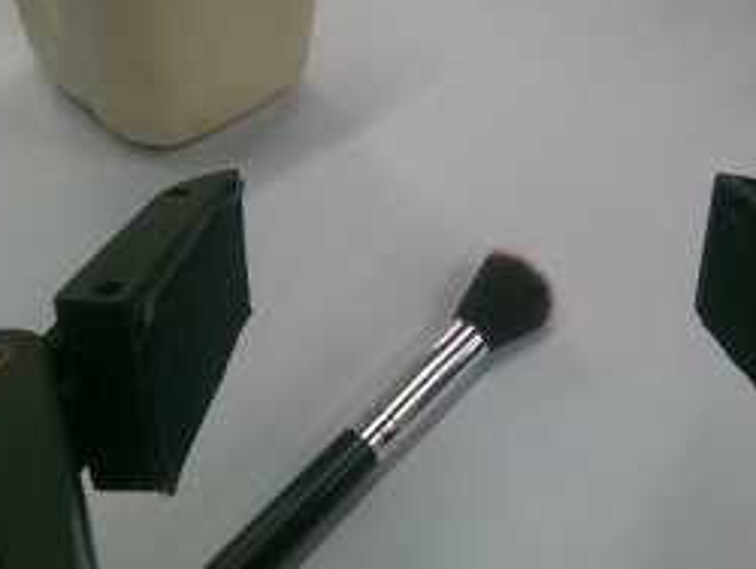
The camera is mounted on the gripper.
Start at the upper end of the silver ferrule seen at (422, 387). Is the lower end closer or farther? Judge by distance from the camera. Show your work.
Ends: lower (367, 445); upper (475, 330)
Axis, upper to lower (right, down, forward): (-0.66, 0.56, -0.50)
Result: closer
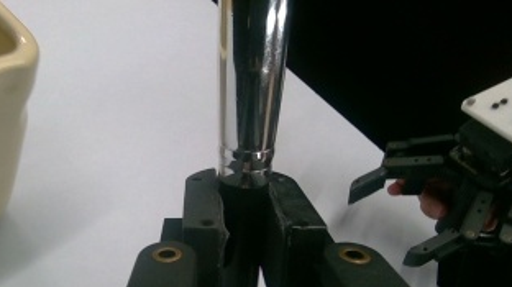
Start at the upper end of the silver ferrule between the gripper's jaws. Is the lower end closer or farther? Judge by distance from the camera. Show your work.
Ends: lower (244, 186); upper (255, 0)
Axis, upper to lower (right, down, forward): (-0.06, 0.92, 0.38)
Result: farther
